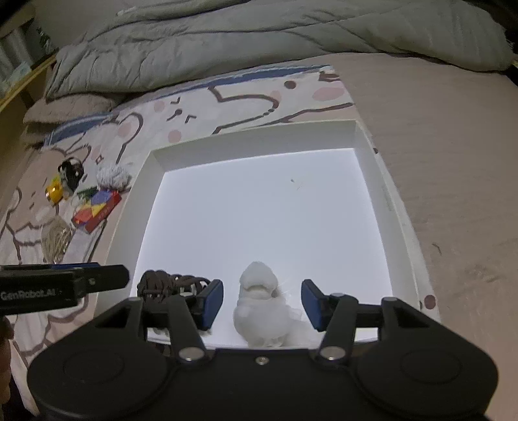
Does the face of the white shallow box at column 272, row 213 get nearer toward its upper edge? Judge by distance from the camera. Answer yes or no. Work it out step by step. Normal (right, down, forward): (-0.19, -0.57, -0.80)
Result: no
